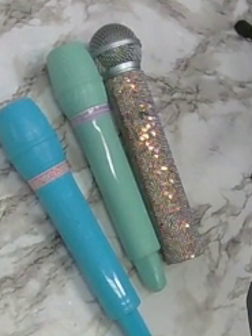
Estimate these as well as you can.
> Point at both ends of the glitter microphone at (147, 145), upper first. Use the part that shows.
(105, 25) and (186, 259)
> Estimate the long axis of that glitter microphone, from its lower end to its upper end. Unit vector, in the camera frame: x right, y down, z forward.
x=-0.33, y=-0.94, z=0.06
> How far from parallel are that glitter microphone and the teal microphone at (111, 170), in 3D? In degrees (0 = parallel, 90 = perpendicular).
4°
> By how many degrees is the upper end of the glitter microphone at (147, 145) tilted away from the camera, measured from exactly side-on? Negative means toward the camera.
5
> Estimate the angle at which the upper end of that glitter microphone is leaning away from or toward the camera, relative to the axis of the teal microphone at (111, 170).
Away from the camera by 3°
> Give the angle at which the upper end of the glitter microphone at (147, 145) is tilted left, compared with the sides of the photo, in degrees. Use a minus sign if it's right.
19
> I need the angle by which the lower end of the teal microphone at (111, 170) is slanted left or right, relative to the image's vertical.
Right by 21°
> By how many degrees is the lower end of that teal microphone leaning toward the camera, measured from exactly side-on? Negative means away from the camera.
0
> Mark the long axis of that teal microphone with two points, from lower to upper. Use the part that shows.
(157, 291) and (63, 44)
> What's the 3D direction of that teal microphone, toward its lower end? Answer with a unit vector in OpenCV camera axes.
x=0.36, y=0.93, z=0.00
